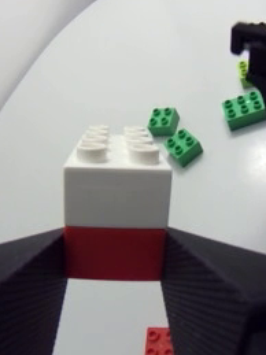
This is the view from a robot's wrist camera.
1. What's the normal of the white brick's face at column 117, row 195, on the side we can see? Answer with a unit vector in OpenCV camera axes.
(0.07, 0.26, -0.96)
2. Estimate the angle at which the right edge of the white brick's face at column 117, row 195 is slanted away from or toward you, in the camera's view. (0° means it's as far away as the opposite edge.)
away from me by 1°
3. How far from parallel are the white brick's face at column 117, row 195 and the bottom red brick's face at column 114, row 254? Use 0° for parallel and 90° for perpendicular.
6°
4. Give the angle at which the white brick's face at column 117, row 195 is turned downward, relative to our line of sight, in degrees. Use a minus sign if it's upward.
18
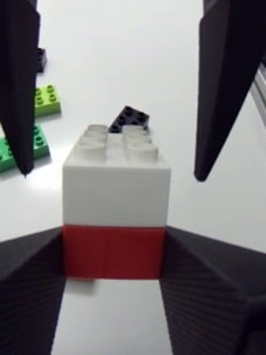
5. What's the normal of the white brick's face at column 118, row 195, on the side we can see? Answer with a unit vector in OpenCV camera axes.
(0.06, 0.36, -0.93)
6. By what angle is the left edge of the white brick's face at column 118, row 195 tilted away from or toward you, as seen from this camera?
toward me by 1°
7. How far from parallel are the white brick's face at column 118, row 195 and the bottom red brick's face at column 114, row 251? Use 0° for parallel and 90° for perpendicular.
3°
